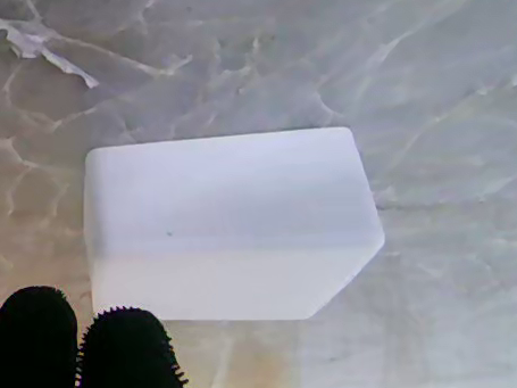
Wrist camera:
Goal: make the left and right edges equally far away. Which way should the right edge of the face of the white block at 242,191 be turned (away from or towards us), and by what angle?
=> Turn it towards us by 14 degrees
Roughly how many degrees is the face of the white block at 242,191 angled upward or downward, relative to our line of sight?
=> Up by 24 degrees
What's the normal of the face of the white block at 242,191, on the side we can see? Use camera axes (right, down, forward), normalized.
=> x=0.24, y=-0.40, z=-0.89
